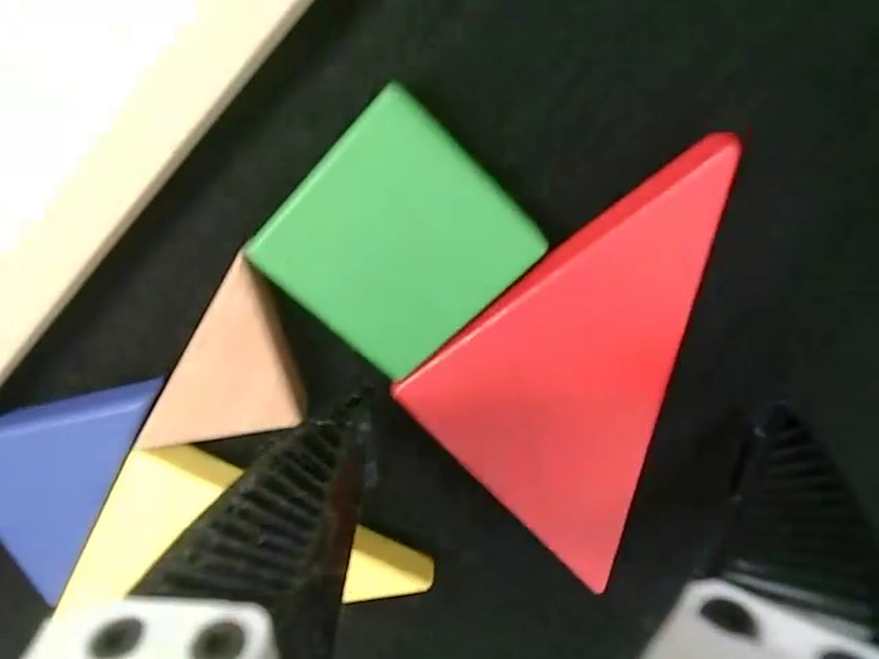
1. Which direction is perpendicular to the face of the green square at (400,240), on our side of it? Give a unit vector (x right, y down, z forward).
x=0.01, y=0.47, z=-0.88
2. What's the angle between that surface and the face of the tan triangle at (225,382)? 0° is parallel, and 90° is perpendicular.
3°.
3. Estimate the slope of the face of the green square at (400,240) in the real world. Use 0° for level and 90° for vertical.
1°.
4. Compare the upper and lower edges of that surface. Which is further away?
Lower.
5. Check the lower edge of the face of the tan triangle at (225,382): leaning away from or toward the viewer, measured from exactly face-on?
Away.
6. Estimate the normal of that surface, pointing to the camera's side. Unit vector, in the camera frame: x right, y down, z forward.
x=0.00, y=0.44, z=-0.90
